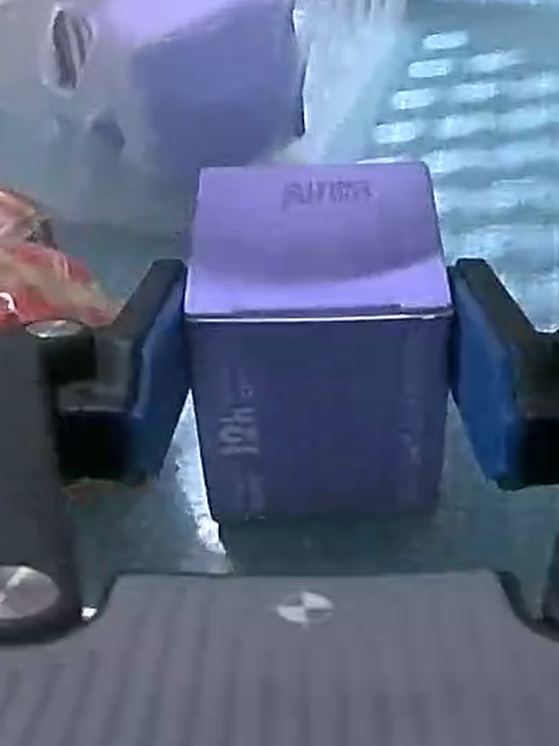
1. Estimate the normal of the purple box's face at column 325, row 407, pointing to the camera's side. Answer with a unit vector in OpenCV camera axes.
(-0.04, 0.68, -0.73)
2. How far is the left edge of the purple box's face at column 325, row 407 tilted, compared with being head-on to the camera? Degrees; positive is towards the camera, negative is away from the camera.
0
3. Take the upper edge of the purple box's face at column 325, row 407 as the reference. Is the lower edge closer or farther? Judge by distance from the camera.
farther
